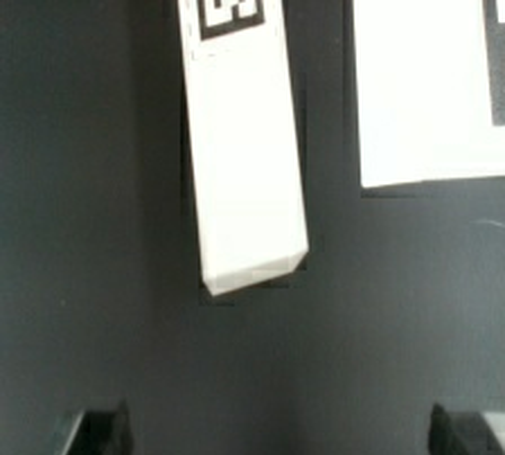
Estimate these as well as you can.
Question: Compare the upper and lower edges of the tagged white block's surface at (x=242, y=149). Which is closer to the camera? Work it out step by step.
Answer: Normal (right, down, forward): (0.03, -0.20, -0.98)
Result: the lower edge

